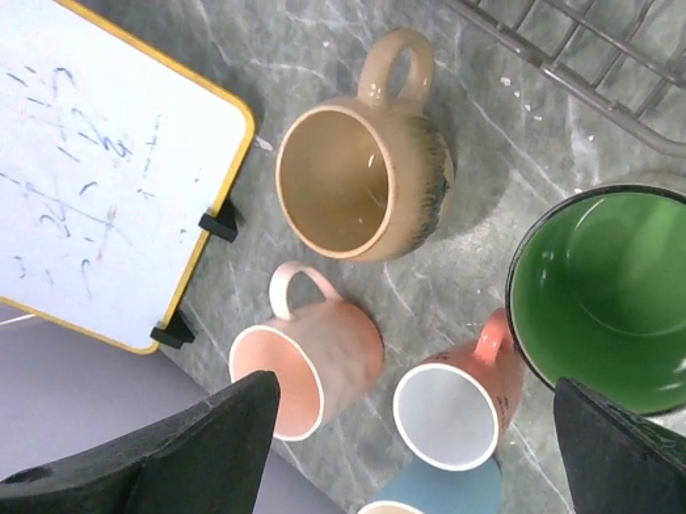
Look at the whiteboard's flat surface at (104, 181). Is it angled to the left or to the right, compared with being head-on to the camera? left
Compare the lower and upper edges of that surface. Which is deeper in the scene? lower
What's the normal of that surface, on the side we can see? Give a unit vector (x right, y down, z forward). x=-0.10, y=0.53, z=-0.84
